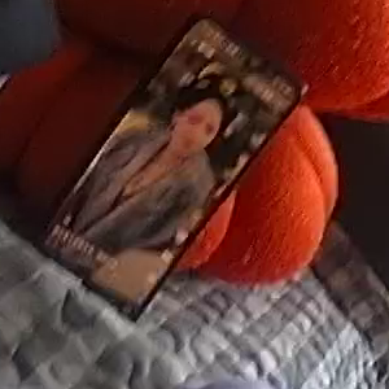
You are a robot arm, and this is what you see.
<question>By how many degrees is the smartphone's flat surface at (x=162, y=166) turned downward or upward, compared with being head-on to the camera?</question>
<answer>13° down</answer>
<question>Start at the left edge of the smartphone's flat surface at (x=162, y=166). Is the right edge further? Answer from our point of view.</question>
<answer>Yes</answer>
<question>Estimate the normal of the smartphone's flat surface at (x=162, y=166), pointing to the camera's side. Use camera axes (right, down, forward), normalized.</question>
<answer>(0.19, 0.25, -0.95)</answer>
